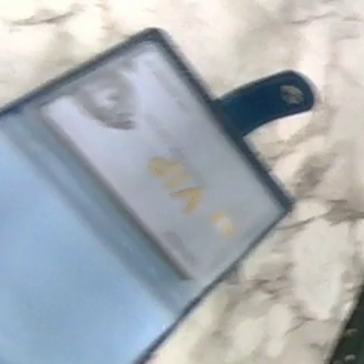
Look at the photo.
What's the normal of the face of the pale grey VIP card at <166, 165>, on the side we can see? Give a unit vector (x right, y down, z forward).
x=0.47, y=-0.19, z=-0.86
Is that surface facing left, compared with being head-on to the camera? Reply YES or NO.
NO
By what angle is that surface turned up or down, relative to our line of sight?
14 deg up.
